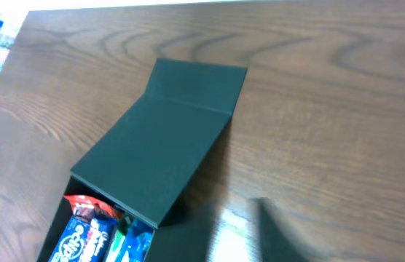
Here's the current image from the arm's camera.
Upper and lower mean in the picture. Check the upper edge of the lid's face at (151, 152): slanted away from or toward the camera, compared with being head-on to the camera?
away
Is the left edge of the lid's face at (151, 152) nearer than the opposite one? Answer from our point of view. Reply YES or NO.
NO
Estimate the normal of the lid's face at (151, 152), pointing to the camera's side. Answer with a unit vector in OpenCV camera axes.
x=-0.33, y=-0.64, z=-0.70
